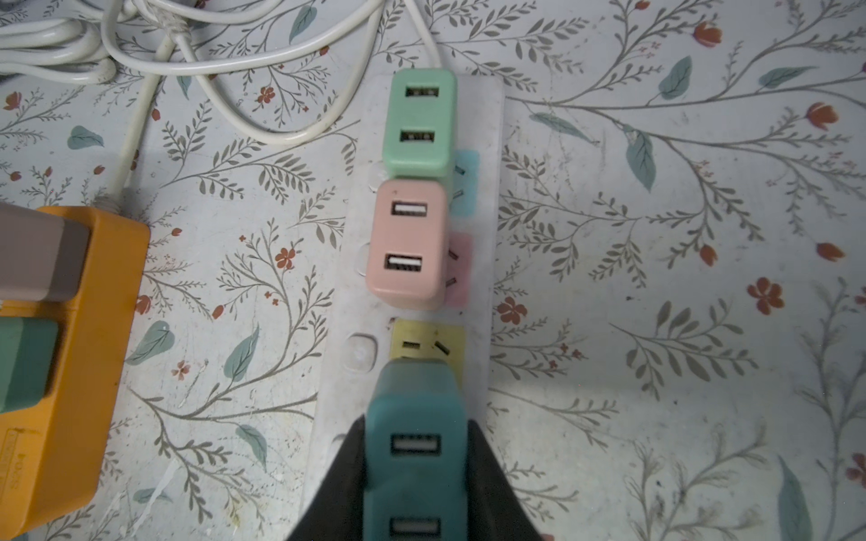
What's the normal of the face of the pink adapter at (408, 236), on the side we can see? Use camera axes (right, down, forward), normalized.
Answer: x=-0.04, y=-0.17, z=-0.98
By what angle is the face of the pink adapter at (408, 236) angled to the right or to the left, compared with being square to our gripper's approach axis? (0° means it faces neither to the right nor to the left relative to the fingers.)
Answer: Left by 7°
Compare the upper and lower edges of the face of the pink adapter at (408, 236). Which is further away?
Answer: Upper
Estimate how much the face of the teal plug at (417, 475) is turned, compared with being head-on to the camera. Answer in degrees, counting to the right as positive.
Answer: 0
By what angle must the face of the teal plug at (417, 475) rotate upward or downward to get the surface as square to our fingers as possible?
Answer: Turn it down by 32°
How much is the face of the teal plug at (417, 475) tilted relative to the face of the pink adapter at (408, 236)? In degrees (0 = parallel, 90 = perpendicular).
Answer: 8°
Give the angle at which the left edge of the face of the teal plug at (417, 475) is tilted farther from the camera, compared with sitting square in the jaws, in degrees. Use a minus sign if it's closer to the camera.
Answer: 1
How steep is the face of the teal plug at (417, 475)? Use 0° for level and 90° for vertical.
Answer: 9°
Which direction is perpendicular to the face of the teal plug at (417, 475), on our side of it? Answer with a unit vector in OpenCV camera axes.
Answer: x=0.05, y=-0.06, z=-1.00
